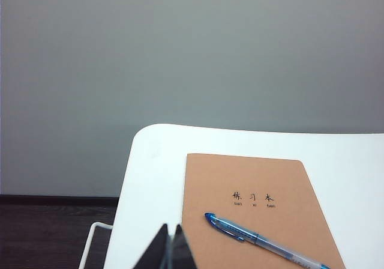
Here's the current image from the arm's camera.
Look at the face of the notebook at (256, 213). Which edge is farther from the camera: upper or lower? Upper
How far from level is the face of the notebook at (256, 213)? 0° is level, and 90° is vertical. 0 deg
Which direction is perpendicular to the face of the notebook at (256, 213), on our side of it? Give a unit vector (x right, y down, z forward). [0.05, -0.79, -0.60]
